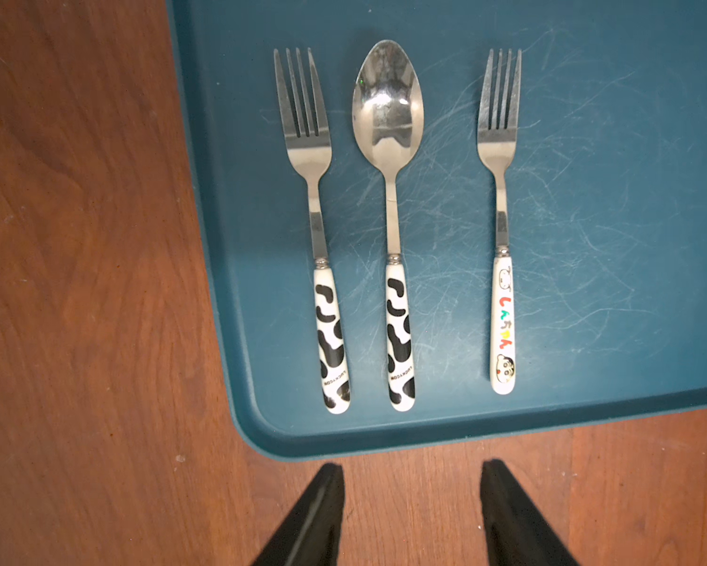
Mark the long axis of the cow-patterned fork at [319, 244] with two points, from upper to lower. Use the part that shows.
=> [297, 48] and [338, 413]
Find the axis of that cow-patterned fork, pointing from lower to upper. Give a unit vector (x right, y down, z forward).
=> (-0.11, -0.99, -0.09)
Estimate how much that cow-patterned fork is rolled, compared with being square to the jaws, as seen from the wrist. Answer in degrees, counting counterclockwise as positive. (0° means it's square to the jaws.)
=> 5
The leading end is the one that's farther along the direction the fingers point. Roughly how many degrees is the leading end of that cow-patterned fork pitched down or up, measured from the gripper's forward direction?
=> Up by 70°.
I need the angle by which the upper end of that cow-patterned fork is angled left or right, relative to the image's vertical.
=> Left by 6°.
